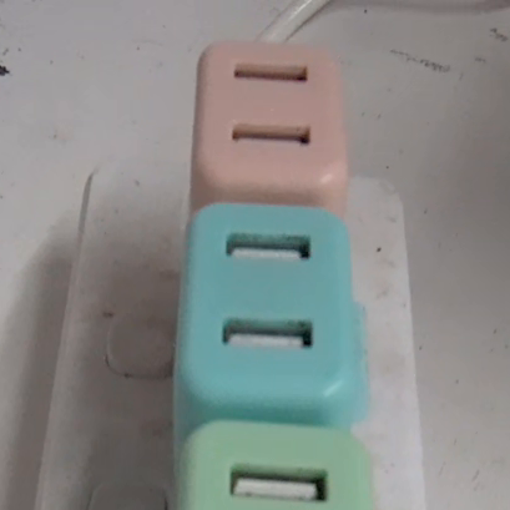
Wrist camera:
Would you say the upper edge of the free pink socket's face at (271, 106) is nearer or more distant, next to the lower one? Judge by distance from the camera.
more distant
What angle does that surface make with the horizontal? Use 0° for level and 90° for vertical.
2°
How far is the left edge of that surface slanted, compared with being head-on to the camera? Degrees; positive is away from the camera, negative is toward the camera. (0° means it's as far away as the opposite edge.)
-5
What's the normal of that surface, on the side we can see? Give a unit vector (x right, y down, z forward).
x=0.04, y=-0.80, z=-0.60
